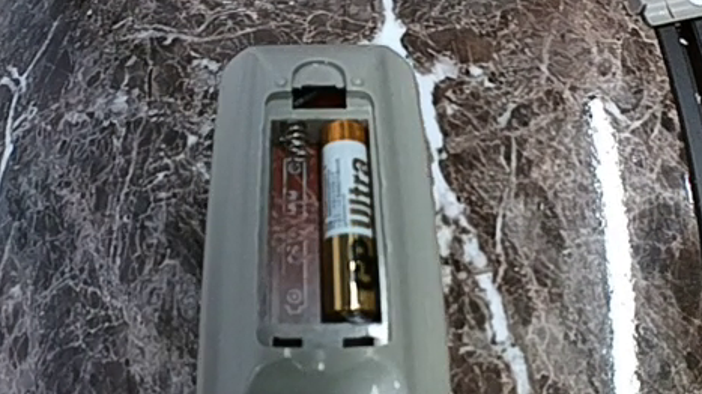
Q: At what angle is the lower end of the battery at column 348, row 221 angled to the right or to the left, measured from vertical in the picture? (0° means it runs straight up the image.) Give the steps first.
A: Ends: lower column 350, row 322; upper column 345, row 119
Result: 1° right.
